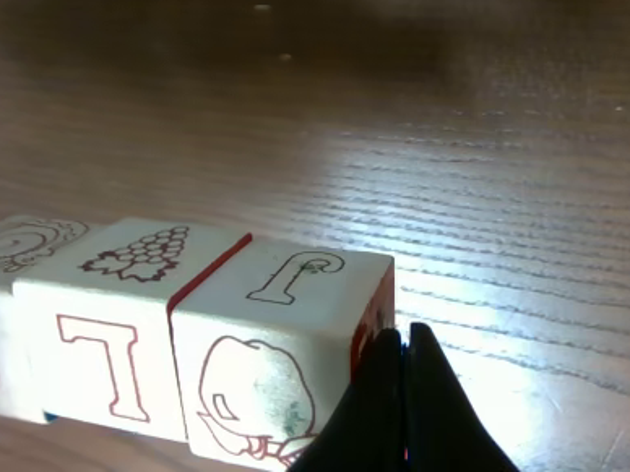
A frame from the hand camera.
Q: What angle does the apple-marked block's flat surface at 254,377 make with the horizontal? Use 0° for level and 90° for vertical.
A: 3°
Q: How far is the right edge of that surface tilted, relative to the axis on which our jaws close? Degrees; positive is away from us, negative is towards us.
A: -12
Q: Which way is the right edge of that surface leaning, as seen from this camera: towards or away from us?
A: towards
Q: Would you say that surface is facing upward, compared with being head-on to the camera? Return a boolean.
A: false
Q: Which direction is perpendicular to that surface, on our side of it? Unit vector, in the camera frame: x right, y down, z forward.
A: x=-0.34, y=0.36, z=-0.87
